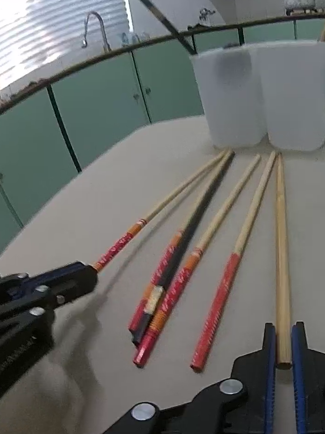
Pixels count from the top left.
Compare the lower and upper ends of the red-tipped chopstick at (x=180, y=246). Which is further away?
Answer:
Upper.
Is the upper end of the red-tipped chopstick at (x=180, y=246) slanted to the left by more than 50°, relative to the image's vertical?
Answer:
No.
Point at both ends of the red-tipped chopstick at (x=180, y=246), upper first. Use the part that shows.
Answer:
(x=232, y=151) and (x=136, y=344)
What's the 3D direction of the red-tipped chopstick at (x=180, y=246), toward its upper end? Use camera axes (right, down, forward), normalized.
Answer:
x=0.39, y=-0.59, z=0.70
